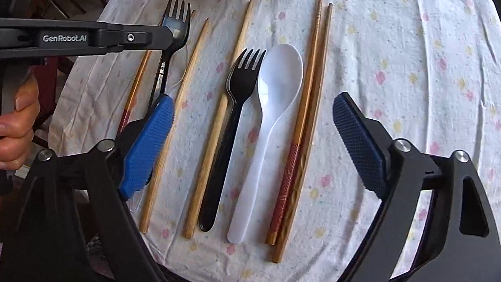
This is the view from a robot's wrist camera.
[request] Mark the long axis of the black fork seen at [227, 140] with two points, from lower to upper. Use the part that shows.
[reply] [204, 231] and [250, 47]
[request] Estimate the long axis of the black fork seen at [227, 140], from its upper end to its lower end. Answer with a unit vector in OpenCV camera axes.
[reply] (-0.22, 0.97, -0.04)
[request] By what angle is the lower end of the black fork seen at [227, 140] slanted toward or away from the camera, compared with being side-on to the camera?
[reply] 1 deg toward
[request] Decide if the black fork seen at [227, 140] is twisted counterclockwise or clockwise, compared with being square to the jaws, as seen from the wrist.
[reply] clockwise
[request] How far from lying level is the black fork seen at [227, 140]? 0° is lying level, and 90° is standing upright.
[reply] 4 deg
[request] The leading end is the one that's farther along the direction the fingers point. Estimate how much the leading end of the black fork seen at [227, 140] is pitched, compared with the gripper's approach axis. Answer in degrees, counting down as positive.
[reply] -48
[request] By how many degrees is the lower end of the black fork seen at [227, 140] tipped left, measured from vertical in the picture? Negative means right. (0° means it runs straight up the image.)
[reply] 14
